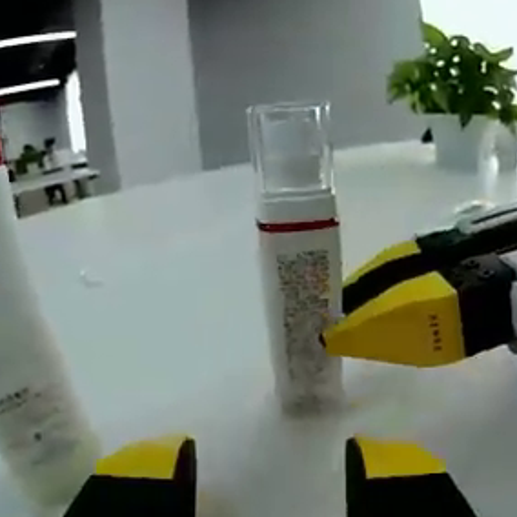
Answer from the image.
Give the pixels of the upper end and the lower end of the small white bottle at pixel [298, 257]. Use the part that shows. [287, 102] and [305, 413]
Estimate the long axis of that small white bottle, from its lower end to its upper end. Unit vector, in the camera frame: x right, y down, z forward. x=-0.09, y=-0.95, z=-0.31
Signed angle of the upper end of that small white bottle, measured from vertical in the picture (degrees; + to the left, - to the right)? 3
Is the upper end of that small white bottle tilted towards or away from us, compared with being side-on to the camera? towards
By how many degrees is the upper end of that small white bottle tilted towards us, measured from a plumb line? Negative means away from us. -2
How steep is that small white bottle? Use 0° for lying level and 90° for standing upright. 88°
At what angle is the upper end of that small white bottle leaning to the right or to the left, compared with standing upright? right by 1°
